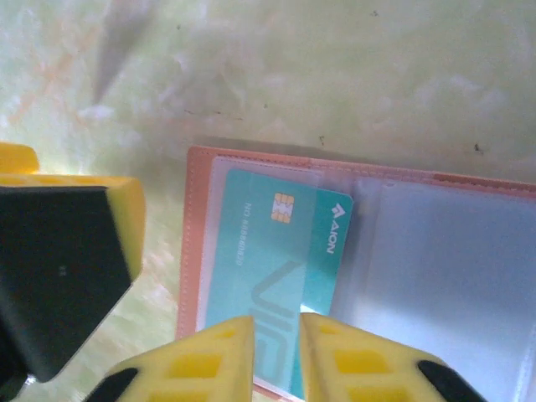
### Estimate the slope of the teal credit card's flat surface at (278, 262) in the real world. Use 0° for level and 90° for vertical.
2°

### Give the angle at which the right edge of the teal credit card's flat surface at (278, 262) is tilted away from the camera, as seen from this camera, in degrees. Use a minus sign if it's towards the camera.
-27

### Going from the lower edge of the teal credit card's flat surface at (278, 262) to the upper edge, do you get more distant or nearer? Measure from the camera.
nearer

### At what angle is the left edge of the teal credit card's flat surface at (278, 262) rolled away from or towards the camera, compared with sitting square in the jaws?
27° away

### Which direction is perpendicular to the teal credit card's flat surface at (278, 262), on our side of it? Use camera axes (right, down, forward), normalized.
x=-0.47, y=0.07, z=-0.88

